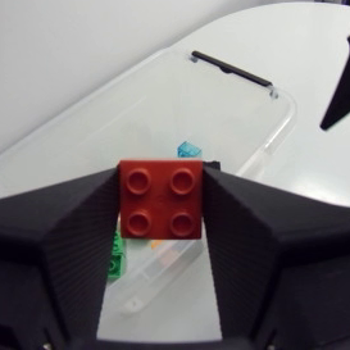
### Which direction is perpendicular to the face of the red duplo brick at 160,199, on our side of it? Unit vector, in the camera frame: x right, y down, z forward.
x=0.01, y=0.09, z=-1.00

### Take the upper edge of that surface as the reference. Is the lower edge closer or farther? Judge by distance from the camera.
farther

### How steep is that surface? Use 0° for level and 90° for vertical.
40°

